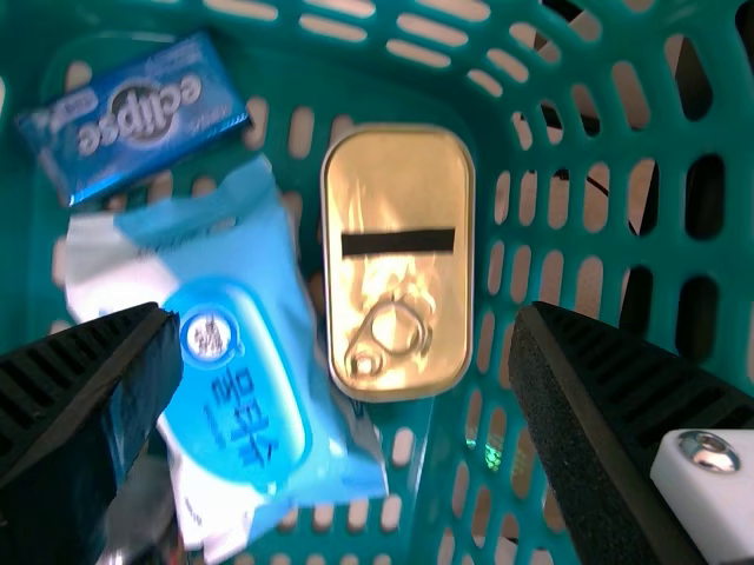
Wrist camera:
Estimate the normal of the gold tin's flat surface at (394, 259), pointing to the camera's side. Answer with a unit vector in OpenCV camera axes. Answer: x=0.17, y=0.17, z=-0.97
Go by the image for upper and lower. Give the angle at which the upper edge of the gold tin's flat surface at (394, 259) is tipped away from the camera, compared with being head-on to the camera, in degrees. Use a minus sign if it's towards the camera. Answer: -7
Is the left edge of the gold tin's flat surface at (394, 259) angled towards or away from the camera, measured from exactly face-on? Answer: towards the camera
